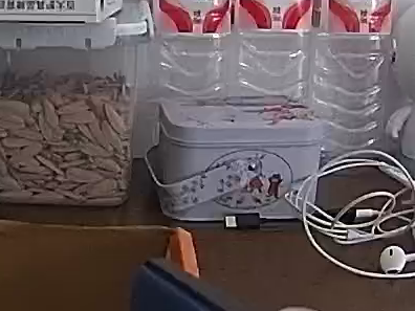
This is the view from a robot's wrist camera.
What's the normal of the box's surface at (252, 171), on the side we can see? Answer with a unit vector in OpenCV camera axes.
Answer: (0.24, 0.19, -0.95)
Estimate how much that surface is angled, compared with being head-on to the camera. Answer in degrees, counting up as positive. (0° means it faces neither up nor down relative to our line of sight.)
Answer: -12
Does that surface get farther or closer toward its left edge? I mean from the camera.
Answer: closer
